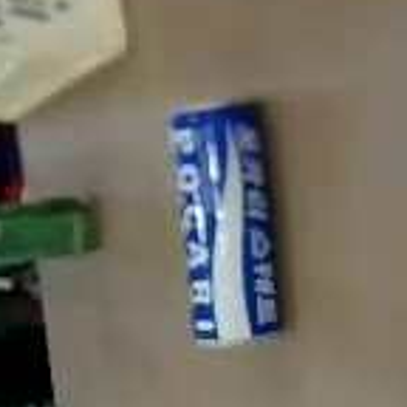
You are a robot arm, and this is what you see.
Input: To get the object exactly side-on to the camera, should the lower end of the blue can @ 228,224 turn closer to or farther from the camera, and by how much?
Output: turn it closer to the camera by 2 degrees
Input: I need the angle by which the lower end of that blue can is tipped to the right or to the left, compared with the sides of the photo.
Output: to the right by 7 degrees
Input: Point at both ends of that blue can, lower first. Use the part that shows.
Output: 239,343 and 211,106
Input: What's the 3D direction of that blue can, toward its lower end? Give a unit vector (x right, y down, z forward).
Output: (0.12, 0.99, 0.01)
